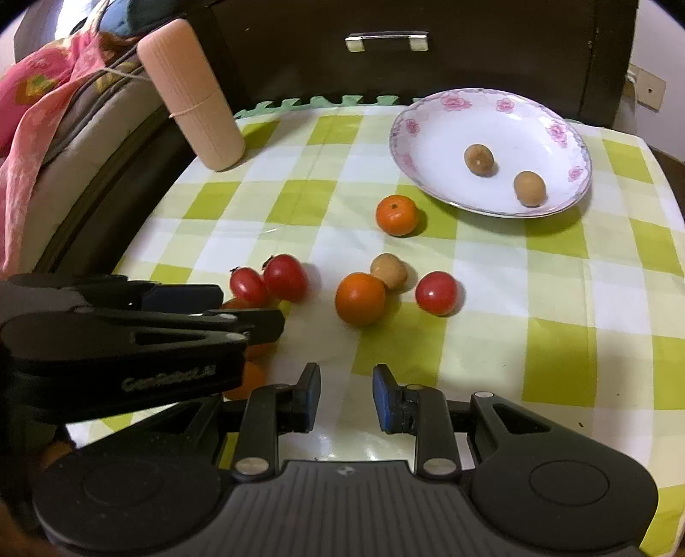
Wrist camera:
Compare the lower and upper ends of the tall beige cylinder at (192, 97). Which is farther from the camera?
Lower.
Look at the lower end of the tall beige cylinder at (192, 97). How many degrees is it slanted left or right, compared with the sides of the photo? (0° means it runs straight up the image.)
Right by 29°.
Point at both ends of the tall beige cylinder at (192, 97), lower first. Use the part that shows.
(231, 165) and (155, 30)
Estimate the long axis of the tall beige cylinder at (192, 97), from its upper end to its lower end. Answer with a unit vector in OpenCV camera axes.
[0.20, 0.51, 0.84]
